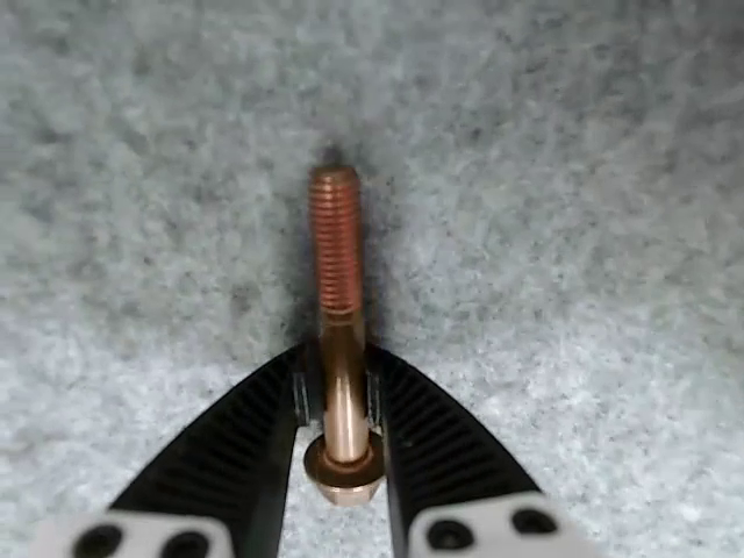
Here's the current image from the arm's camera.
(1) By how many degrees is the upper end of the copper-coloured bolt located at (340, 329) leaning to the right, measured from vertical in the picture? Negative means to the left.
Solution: -2
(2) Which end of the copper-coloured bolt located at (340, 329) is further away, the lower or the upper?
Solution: Lower.
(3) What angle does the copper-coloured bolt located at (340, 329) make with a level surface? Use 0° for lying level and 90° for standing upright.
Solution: 4°.
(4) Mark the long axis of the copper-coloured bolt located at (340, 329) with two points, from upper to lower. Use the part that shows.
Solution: (333, 166) and (348, 505)
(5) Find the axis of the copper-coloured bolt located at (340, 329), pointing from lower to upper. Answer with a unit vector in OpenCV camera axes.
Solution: x=-0.02, y=-0.93, z=-0.36
